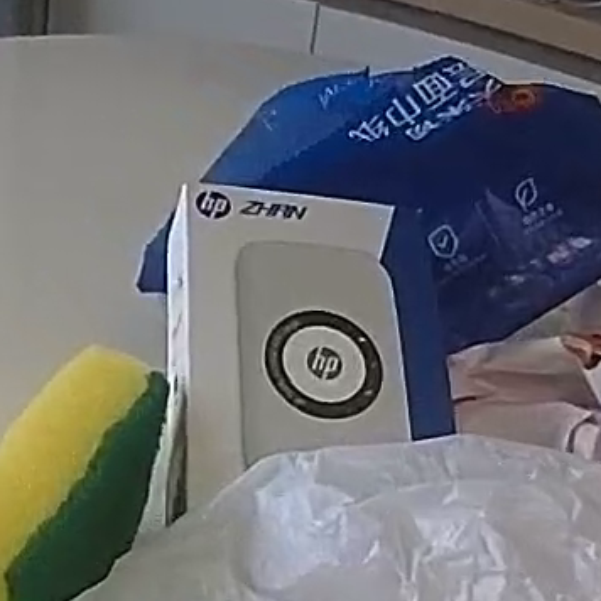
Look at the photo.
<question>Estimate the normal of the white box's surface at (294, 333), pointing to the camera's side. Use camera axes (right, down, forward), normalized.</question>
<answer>[0.25, -0.54, -0.80]</answer>
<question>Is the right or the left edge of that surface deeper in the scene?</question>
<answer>The right edge</answer>
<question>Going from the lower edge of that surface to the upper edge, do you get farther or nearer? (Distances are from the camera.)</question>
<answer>Farther</answer>
